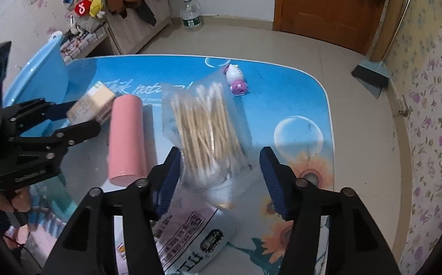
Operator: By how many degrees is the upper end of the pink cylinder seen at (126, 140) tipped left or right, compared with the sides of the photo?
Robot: right by 1 degree
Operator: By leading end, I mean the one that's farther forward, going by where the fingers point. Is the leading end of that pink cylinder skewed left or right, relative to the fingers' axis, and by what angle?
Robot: left by 21 degrees
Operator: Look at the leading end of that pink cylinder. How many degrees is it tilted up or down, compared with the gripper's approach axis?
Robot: up by 33 degrees
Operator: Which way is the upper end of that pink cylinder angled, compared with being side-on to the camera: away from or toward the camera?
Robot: away
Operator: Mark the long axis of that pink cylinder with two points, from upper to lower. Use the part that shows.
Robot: (129, 94) and (128, 186)
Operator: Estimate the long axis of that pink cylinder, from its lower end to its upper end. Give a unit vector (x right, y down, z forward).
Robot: [-0.31, -0.82, 0.49]
